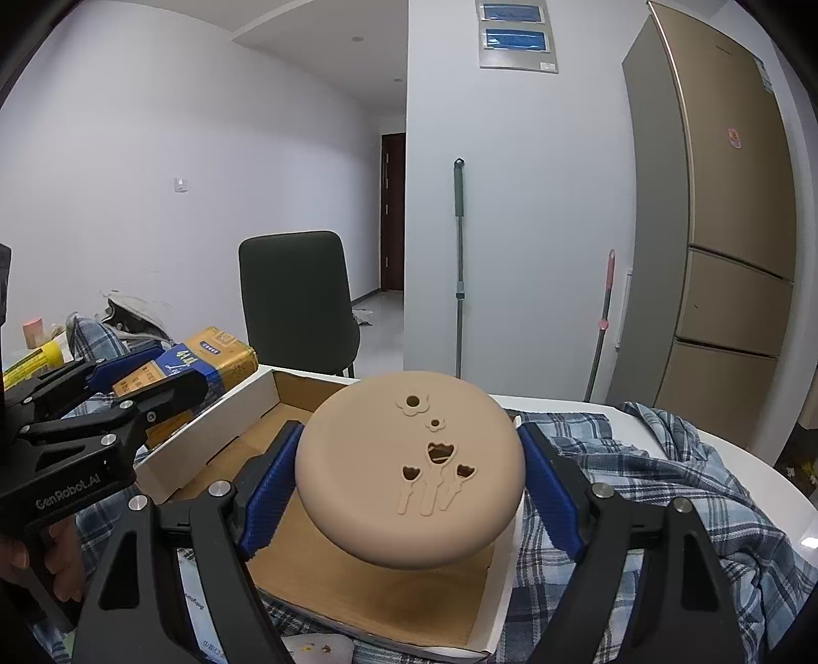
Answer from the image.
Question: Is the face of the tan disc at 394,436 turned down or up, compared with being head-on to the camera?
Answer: Up

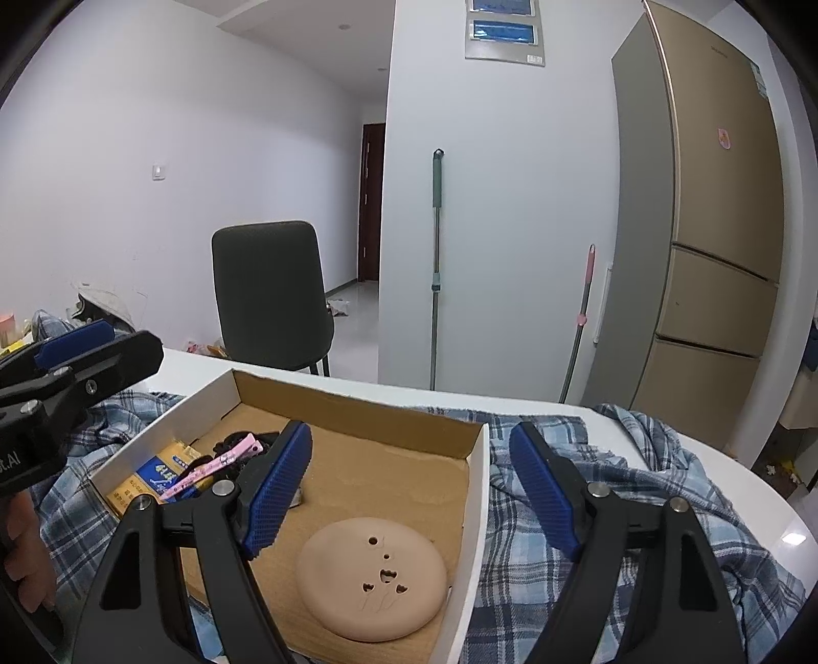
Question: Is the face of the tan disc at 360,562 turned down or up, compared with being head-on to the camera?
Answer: Up

